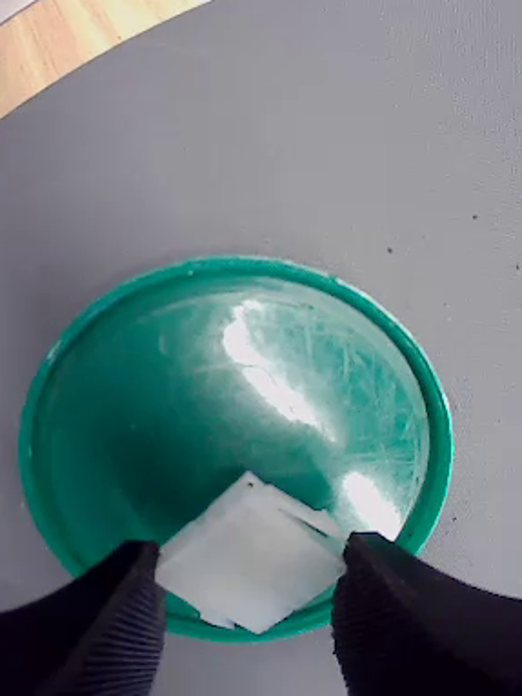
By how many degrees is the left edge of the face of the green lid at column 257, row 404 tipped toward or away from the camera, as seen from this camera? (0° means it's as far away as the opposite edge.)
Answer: toward by 1°
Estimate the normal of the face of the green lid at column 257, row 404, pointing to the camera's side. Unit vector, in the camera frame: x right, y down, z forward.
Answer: (0.02, 0.07, -1.00)
